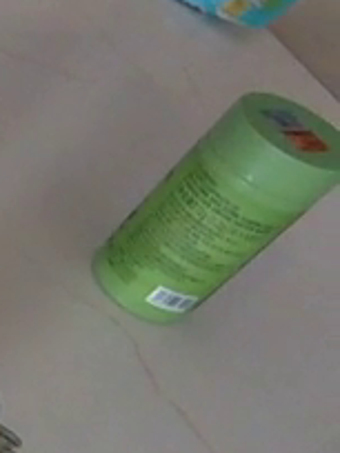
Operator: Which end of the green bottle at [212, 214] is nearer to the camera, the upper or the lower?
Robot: The upper end.
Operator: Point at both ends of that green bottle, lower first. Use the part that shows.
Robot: [123, 306] and [311, 111]
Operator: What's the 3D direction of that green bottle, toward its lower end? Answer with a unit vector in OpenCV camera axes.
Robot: [-0.54, 0.68, 0.50]
